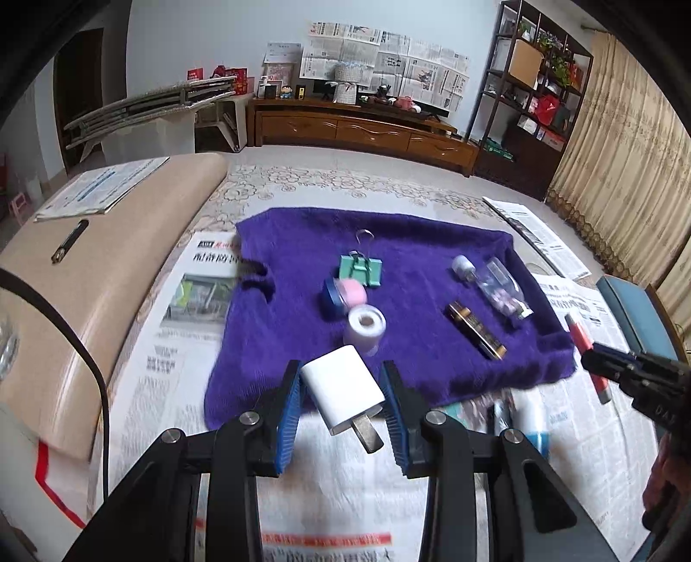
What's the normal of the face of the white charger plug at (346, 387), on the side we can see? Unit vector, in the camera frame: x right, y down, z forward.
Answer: [-0.03, -0.66, -0.75]
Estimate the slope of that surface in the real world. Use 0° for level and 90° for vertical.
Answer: 10 degrees.
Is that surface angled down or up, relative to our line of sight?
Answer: Up.
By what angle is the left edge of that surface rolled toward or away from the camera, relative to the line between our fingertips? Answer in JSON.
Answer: {"direction": "away", "degrees": 3}
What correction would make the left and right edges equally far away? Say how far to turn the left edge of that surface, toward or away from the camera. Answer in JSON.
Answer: {"turn": "toward", "degrees": 1}
